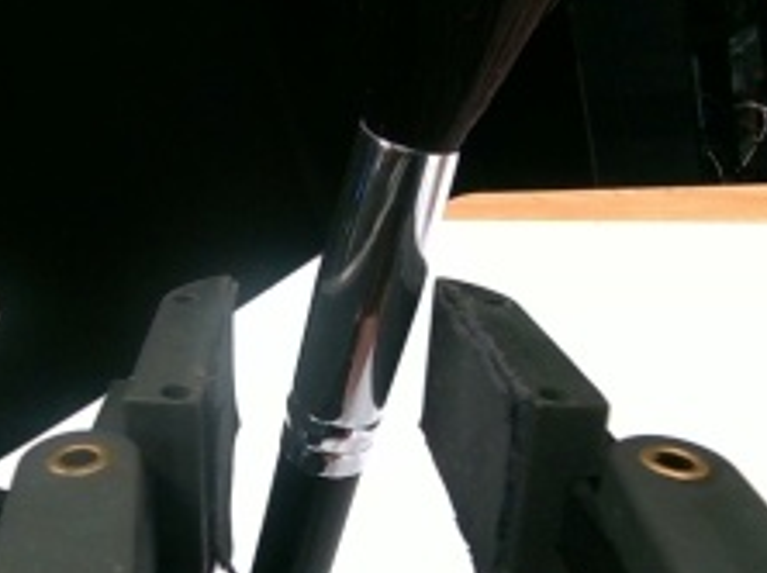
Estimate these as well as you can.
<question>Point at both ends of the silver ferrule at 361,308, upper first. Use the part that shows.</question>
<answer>406,139 and 316,474</answer>
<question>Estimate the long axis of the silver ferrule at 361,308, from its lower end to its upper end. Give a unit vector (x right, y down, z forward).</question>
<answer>[0.25, -0.91, -0.32]</answer>
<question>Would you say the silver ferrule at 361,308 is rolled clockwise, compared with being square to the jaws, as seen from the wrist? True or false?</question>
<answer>True.</answer>
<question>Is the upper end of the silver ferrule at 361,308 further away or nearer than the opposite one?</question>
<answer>Nearer.</answer>
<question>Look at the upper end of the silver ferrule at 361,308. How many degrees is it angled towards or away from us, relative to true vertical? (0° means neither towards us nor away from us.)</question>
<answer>2 degrees towards.</answer>
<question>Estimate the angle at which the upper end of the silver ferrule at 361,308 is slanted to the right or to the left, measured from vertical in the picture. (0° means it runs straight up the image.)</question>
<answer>15 degrees right.</answer>
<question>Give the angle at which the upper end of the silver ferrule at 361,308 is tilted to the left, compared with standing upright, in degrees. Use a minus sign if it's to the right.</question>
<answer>-32</answer>
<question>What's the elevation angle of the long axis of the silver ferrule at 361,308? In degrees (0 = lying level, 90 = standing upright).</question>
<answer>58 degrees.</answer>
